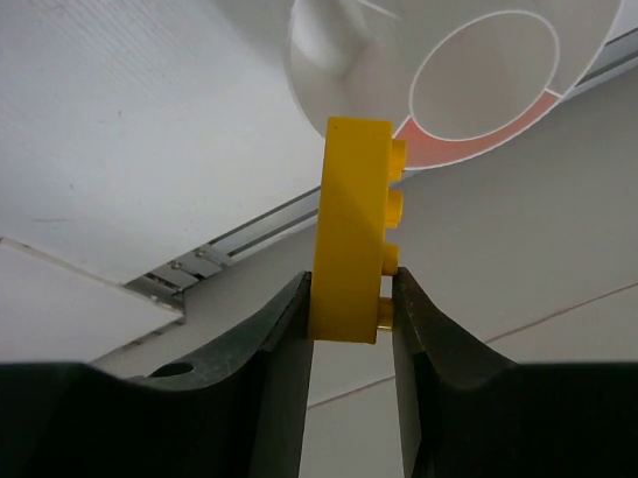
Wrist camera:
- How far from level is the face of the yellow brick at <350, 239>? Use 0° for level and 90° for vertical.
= 60°.
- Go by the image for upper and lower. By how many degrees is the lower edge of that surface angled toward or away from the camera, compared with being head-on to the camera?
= Toward by 3°.
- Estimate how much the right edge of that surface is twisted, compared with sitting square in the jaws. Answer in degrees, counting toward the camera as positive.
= -2
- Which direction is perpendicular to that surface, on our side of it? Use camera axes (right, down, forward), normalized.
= [-0.07, -0.05, -1.00]
